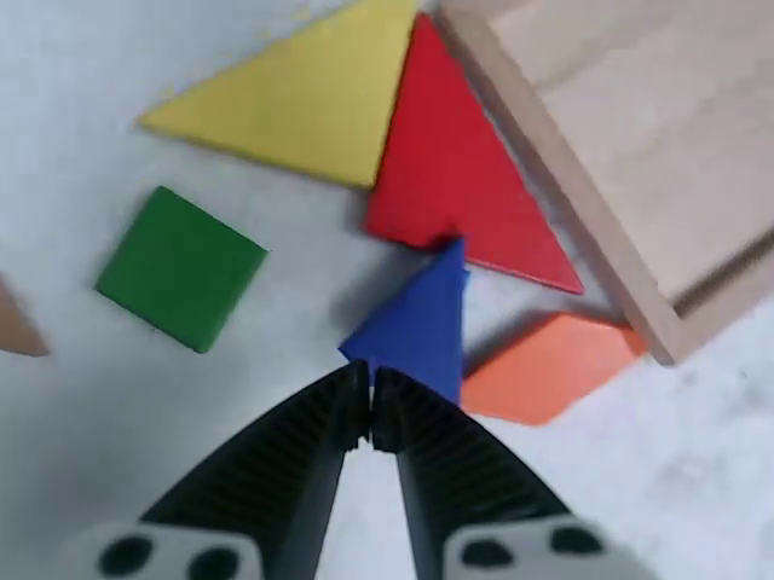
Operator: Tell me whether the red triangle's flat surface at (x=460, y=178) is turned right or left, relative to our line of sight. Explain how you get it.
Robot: Normal (right, down, forward): [0.09, 0.01, -1.00]
Result: Right
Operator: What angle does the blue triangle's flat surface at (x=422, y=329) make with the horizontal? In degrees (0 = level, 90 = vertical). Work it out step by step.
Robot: Normal (right, down, forward): [0.03, 0.01, -1.00]
Up: [0.05, 0.03, -1.00]
Result: 2 degrees
